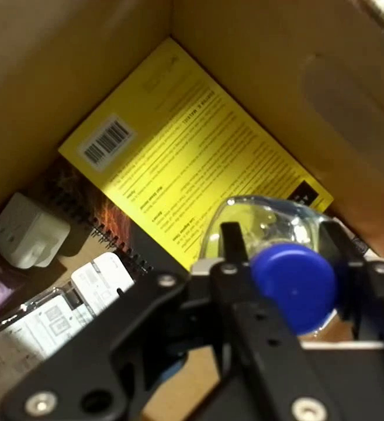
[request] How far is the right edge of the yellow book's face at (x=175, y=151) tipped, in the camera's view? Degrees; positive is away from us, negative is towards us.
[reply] 1
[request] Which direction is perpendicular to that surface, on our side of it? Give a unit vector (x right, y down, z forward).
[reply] x=0.06, y=-0.01, z=-1.00
